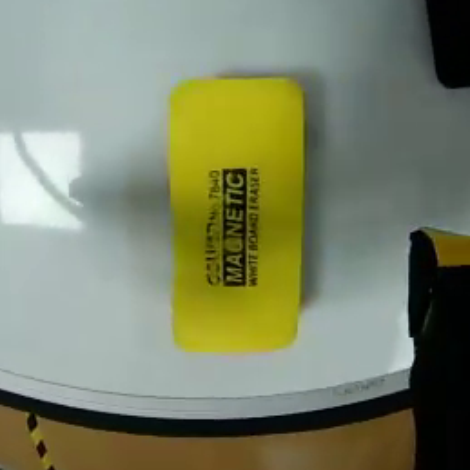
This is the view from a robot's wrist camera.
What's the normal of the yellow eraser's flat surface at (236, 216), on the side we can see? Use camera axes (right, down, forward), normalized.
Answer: (0.01, 0.27, -0.96)
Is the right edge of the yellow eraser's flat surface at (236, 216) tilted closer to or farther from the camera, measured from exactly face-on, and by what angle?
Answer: farther by 1 degree
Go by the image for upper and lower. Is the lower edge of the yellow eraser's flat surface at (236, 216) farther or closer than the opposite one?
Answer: farther
